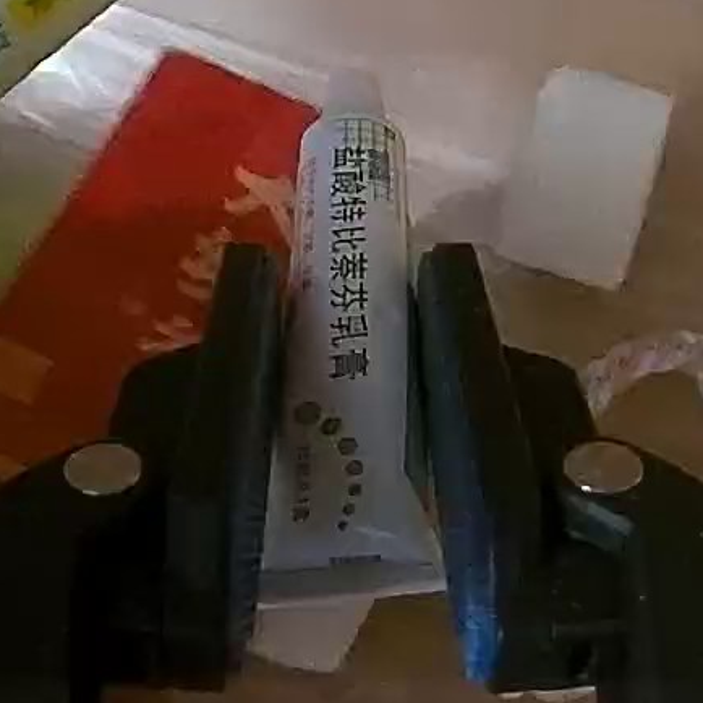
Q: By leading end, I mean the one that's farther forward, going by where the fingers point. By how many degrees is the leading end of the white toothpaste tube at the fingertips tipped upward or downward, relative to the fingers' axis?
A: 32° up.
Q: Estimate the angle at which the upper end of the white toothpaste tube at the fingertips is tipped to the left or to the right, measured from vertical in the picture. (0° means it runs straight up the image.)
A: 3° right.
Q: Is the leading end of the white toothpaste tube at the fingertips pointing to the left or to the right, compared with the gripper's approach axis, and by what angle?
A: 3° right.
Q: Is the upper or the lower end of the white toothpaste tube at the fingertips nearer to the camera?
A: Lower.
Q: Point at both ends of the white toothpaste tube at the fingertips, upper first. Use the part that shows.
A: (358, 75) and (332, 602)
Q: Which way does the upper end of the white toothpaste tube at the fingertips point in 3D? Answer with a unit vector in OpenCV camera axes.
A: x=0.04, y=-0.90, z=0.43
